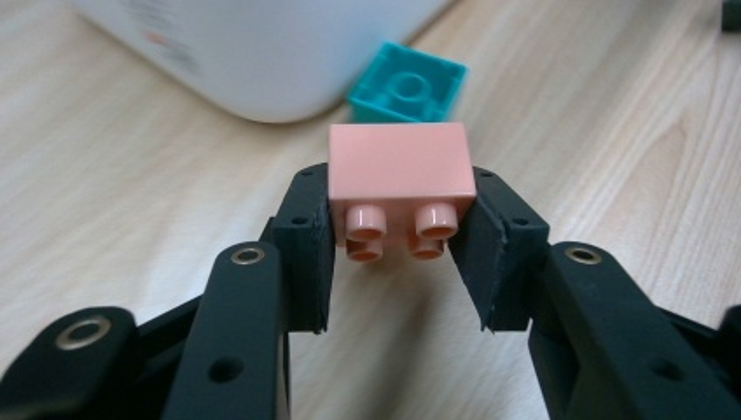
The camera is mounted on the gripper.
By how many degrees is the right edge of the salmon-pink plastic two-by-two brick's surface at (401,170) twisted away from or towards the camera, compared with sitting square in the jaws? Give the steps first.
Normal (right, down, forward): x=0.02, y=-0.41, z=-0.91
Line between the fingertips: x=1.00, y=0.00, z=0.00
Result: 1 degree away from the camera
